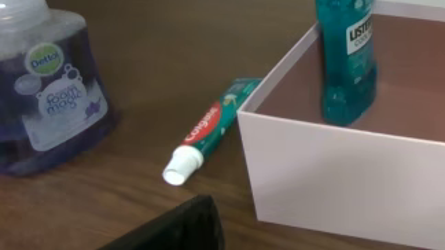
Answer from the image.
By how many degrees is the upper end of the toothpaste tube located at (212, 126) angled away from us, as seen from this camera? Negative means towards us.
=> 47
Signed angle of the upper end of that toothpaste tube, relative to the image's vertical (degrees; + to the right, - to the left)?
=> 37
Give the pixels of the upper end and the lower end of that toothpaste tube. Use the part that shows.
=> (252, 74) and (169, 183)
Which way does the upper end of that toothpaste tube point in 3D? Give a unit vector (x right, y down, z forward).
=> [0.38, -0.57, 0.73]
